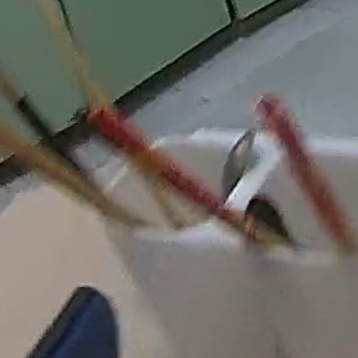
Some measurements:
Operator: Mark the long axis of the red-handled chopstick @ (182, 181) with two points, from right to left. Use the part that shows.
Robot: (276, 249) and (90, 110)
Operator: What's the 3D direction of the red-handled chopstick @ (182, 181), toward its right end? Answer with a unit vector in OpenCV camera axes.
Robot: x=0.66, y=0.49, z=0.57
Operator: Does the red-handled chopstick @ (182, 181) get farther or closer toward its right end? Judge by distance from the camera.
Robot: farther
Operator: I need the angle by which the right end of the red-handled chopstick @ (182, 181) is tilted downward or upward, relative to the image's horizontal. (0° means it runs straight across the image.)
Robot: 37° downward
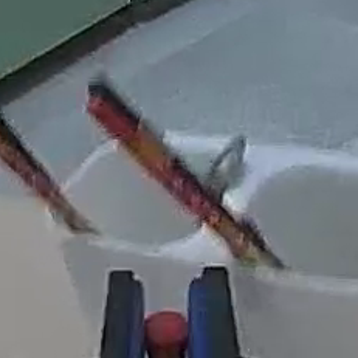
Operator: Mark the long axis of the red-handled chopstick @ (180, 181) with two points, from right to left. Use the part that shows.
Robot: (275, 272) and (85, 88)
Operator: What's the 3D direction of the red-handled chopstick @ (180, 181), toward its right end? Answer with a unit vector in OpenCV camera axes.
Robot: x=0.54, y=0.53, z=0.65
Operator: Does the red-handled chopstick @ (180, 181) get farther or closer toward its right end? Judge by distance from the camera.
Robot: farther
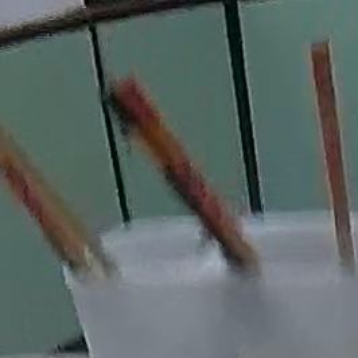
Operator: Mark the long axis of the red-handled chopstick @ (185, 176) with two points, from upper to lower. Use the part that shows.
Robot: (115, 82) and (254, 272)
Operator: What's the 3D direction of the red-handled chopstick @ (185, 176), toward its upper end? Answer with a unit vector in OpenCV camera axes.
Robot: x=-0.54, y=-0.73, z=-0.42
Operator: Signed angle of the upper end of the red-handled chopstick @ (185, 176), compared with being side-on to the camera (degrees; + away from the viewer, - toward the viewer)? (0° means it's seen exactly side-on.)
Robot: -26
